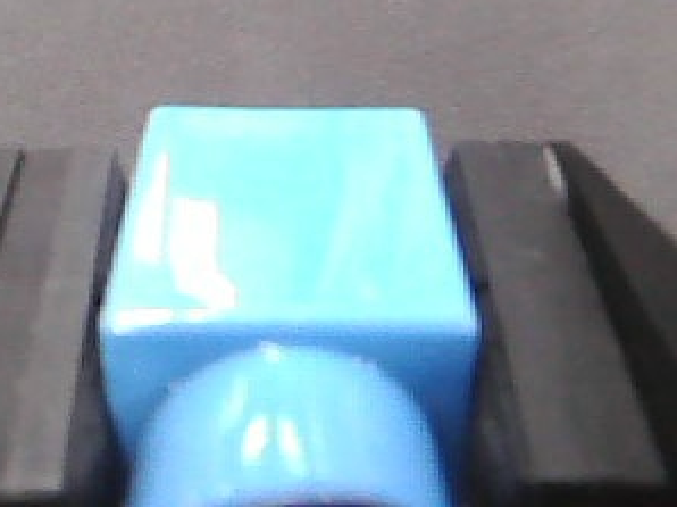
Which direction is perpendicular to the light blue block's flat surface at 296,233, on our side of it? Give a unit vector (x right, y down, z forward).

(0.04, -0.67, -0.74)

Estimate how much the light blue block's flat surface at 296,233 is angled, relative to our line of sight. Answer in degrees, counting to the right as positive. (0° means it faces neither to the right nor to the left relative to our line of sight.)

1

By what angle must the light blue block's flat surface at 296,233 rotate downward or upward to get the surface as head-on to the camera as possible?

turn it 43 deg down

